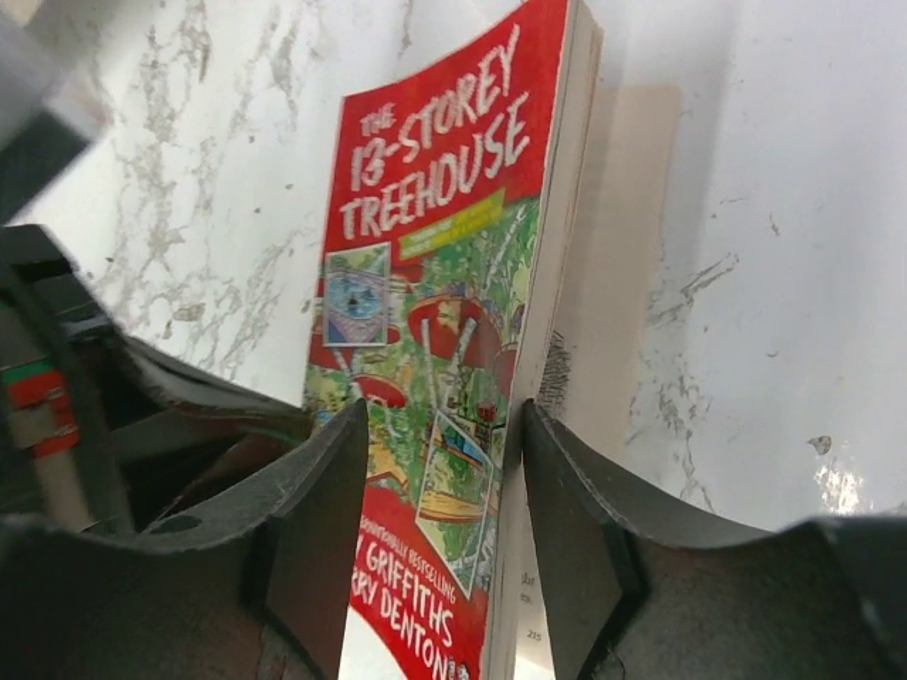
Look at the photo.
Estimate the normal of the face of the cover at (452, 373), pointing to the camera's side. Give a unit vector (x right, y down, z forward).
(-0.73, -0.07, -0.67)
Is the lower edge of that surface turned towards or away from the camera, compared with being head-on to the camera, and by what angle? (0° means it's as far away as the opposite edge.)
Towards the camera by 2 degrees.
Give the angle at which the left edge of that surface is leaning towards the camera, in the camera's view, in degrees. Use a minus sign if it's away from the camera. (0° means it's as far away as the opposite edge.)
-47
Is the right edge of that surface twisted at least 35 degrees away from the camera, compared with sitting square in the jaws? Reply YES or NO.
NO
